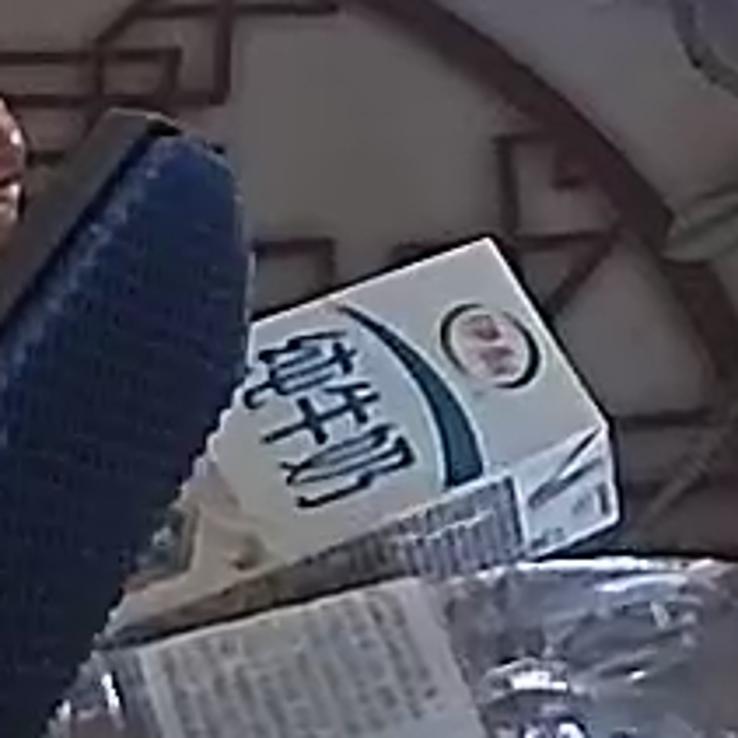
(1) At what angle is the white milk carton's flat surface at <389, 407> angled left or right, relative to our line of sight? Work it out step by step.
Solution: Normal (right, down, forward): (-0.11, -0.57, -0.82)
Result: 7 degrees left
